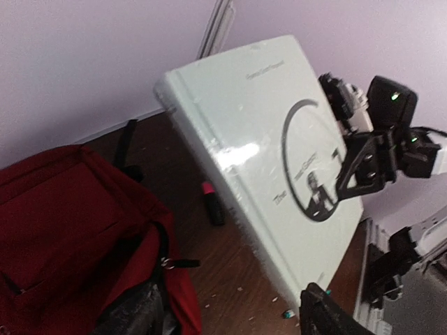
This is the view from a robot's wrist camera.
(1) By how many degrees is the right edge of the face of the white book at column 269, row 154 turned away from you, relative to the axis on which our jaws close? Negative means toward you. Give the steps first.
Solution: Normal (right, down, forward): [0.58, -0.10, -0.81]
Line between the fingertips: [1.00, 0.00, -0.04]
Result: 37
